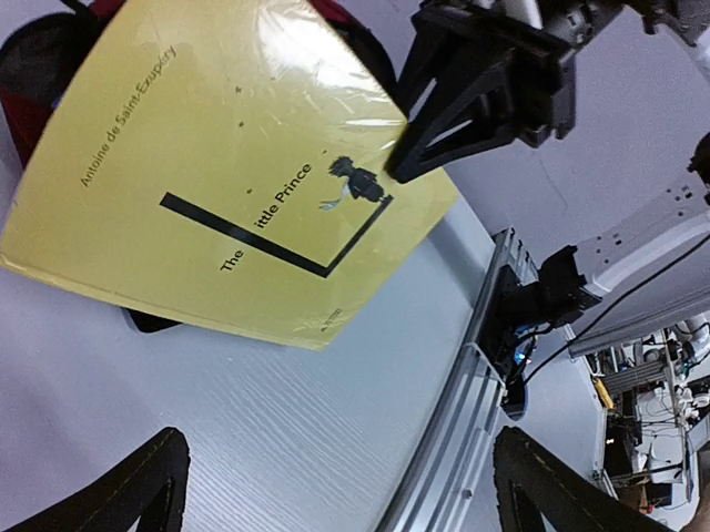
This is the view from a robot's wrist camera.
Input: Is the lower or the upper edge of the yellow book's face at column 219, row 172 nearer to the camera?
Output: Upper
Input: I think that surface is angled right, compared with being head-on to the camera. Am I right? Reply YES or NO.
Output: YES
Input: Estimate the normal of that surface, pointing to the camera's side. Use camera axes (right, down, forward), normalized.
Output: [0.51, 0.60, -0.62]
